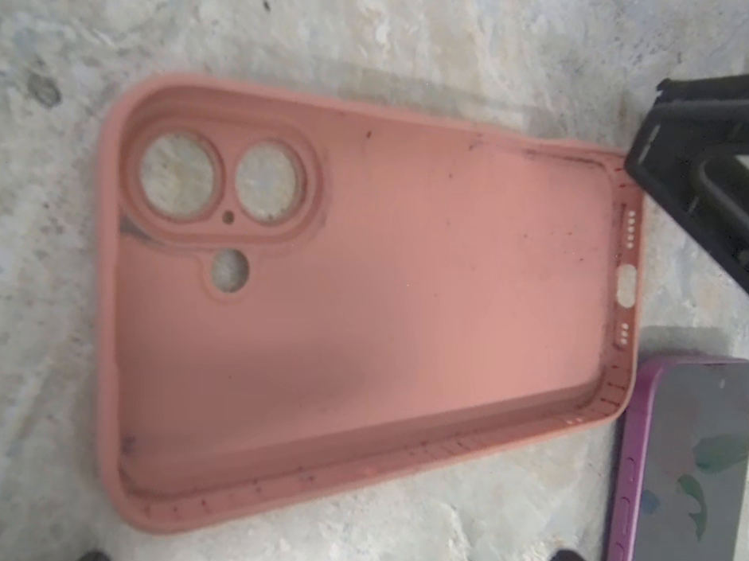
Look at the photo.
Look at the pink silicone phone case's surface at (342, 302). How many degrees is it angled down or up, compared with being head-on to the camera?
Down by 8°.
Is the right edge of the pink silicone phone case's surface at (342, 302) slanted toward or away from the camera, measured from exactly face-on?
Away from the camera.
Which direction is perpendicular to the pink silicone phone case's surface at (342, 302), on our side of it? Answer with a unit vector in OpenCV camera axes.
(0.56, 0.09, -0.82)
